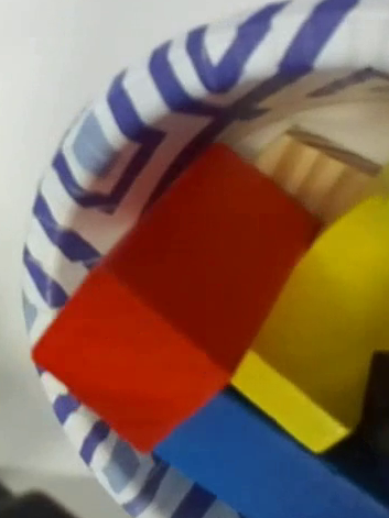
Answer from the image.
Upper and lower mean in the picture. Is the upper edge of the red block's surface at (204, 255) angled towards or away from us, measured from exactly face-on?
away from us

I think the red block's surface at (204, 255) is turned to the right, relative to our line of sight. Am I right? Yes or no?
yes

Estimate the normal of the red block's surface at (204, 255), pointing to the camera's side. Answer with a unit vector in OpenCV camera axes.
(0.47, -0.56, -0.68)

